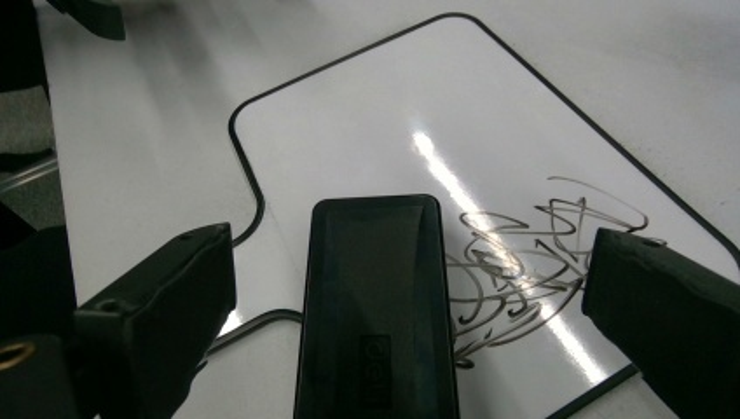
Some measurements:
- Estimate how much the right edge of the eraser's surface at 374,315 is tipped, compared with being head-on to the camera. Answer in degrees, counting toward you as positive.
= 6
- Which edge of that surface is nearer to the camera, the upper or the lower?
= lower
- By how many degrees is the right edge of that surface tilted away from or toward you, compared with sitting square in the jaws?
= toward by 7°
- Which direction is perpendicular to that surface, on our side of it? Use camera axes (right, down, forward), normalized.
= [-0.11, -0.47, -0.87]
